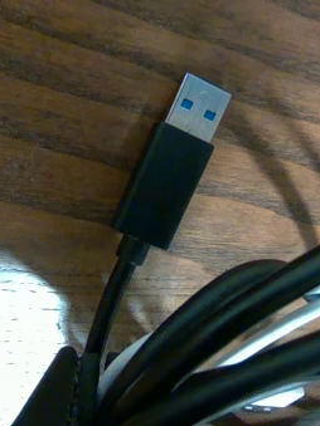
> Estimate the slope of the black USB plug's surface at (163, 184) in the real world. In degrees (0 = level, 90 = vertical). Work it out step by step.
Normal (right, down, forward): x=0.28, y=0.30, z=-0.91
Up: x=0.32, y=0.34, z=-0.88
Result: 4°
